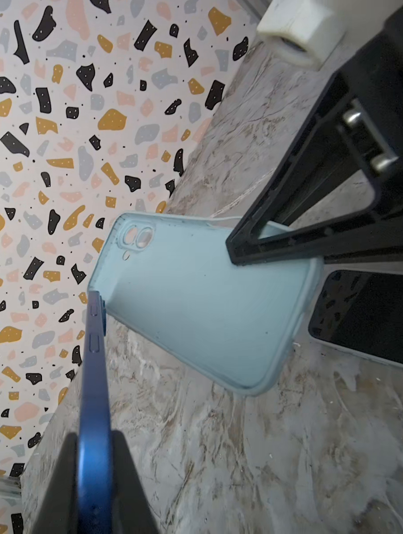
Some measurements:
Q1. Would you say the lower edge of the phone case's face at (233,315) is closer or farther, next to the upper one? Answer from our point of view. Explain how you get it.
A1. Normal (right, down, forward): x=-0.71, y=-0.29, z=-0.65
Result: closer

